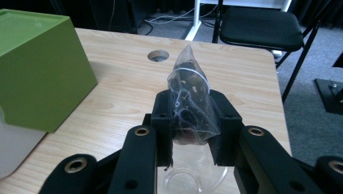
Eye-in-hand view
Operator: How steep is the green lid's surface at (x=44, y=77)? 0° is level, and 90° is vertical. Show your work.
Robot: Normal (right, down, forward): (0.95, 0.19, -0.22)
Up: (-0.04, -0.70, -0.71)
Result: 89 degrees.
